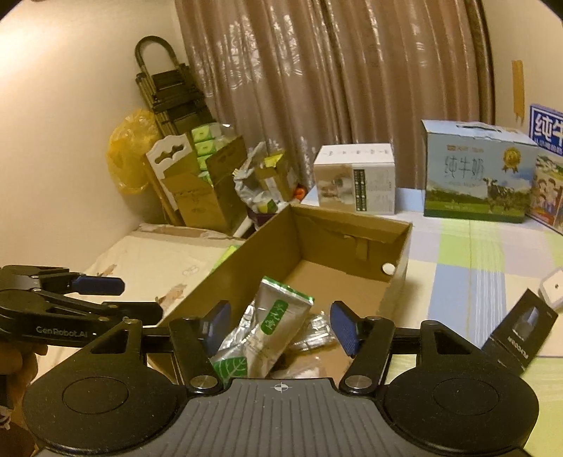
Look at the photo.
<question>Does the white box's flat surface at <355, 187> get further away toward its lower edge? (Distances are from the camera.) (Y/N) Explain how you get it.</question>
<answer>Normal (right, down, forward): [-0.28, 0.58, -0.76]
Result: Y</answer>
